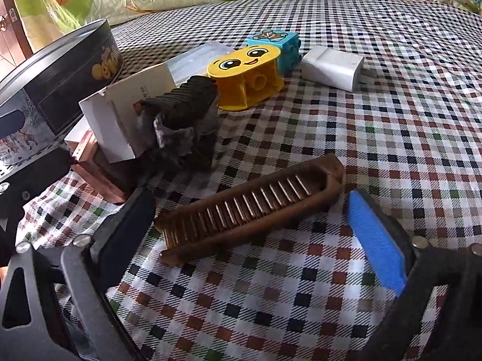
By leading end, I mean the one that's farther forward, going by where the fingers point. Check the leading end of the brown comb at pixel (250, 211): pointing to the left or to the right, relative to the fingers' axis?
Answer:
to the right
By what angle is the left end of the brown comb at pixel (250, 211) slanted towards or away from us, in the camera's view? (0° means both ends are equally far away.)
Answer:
6° towards us
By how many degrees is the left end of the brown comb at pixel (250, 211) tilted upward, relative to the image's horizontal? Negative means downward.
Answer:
-23
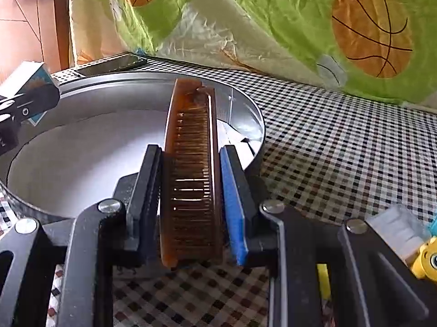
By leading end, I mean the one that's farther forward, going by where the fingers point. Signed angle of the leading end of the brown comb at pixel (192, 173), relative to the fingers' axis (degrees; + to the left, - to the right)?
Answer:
-1
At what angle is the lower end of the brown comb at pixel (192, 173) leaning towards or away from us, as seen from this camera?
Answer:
33° towards us
